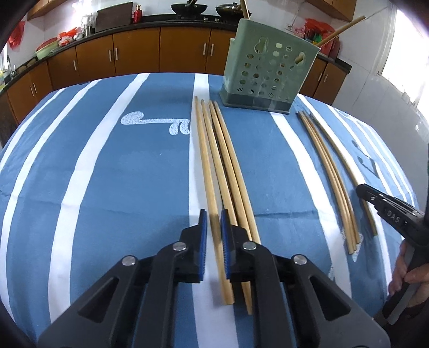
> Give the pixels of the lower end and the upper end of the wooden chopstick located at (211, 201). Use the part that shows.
(228, 304) and (196, 96)
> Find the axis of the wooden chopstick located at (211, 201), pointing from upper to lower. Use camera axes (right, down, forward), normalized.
x=0.14, y=0.80, z=-0.58
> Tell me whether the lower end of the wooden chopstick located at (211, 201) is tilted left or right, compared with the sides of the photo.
right
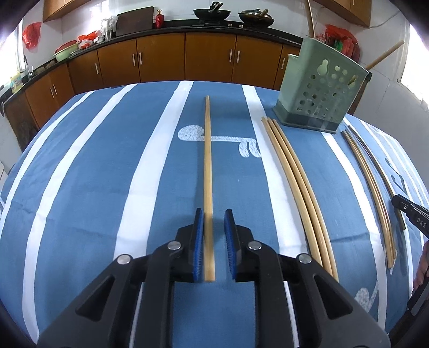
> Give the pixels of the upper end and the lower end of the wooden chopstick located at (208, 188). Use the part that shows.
(207, 95) and (209, 281)
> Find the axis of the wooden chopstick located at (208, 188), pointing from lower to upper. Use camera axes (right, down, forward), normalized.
x=-0.03, y=-0.78, z=0.63
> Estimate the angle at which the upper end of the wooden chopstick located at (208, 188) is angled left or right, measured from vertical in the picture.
left by 1 degree
